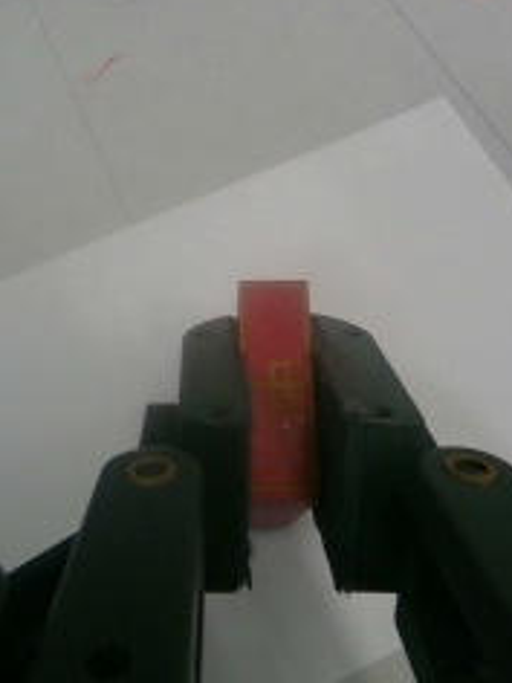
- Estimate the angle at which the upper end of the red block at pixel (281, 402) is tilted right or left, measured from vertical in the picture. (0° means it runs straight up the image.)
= left by 2 degrees
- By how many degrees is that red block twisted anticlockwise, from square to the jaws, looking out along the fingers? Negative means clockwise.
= 0
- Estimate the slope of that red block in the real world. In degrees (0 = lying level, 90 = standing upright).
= 3 degrees
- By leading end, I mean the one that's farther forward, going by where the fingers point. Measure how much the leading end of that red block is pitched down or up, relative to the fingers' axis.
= up by 47 degrees
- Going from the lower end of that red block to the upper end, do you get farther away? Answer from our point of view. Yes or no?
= yes
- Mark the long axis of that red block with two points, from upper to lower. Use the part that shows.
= (276, 280) and (285, 528)
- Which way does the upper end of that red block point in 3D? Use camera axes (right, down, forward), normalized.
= (-0.02, -0.91, 0.42)
